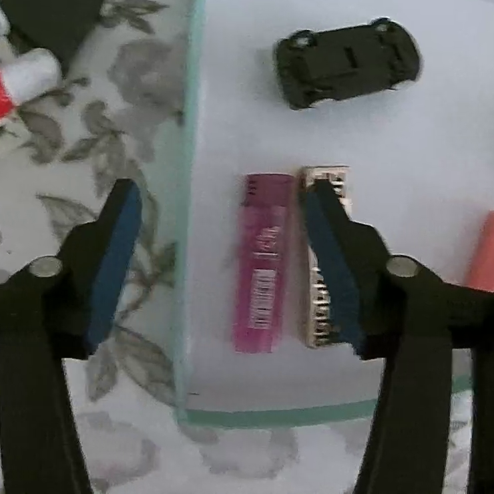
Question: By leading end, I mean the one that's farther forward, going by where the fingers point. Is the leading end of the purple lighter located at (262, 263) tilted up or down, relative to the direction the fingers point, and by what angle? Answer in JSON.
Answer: {"direction": "up", "degrees": 54}

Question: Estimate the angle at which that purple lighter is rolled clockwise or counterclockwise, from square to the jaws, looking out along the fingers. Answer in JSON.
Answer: {"direction": "clockwise", "degrees": 7}

